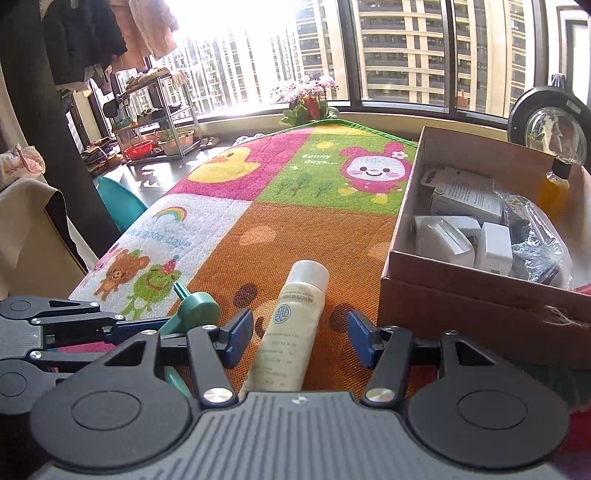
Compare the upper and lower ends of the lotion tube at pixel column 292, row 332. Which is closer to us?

the lower end

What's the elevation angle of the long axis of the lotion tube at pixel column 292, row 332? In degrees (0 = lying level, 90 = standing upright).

2 deg

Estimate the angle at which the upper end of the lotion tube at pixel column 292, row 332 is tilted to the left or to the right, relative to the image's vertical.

to the right by 20 deg

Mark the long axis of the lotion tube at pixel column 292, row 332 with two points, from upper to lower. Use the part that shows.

column 316, row 262 and column 266, row 402

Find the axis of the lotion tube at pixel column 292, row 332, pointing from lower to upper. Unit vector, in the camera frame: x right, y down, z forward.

x=0.30, y=-0.68, z=0.67

